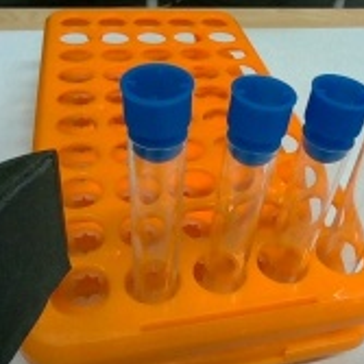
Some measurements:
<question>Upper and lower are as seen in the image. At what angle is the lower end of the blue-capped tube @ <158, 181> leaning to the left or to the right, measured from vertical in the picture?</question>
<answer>To the left by 1°.</answer>
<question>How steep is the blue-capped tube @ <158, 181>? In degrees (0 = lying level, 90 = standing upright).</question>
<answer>87°.</answer>
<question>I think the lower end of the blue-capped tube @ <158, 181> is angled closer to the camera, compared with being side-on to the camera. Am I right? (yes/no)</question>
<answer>No.</answer>
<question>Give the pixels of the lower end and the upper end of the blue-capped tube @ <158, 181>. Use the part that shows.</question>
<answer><156, 301> and <160, 64></answer>
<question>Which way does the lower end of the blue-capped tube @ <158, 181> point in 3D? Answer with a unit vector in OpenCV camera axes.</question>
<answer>(-0.04, 0.71, 0.70)</answer>
